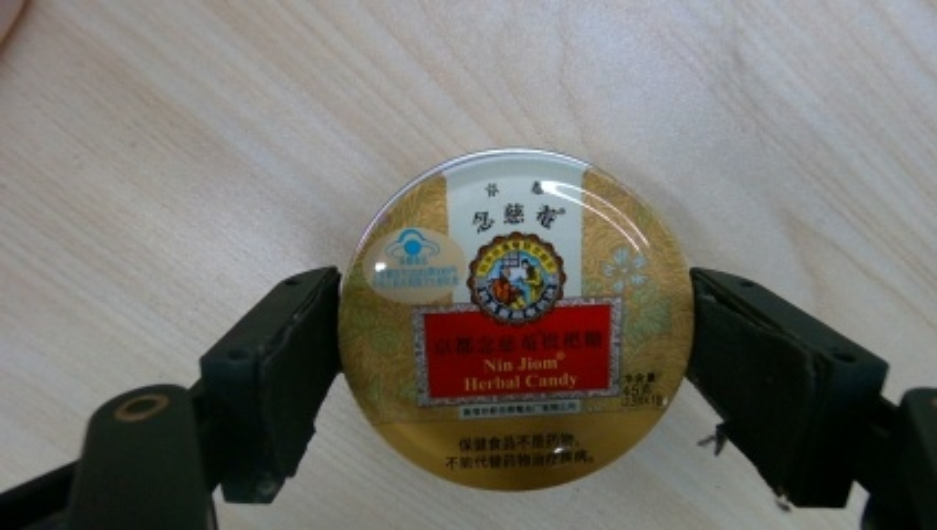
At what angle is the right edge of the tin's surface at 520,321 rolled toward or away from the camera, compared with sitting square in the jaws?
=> away from the camera by 1 deg
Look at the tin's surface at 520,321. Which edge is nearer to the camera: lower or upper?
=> the upper edge
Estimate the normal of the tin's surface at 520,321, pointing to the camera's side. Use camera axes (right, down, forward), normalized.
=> (0.02, 0.20, -0.98)
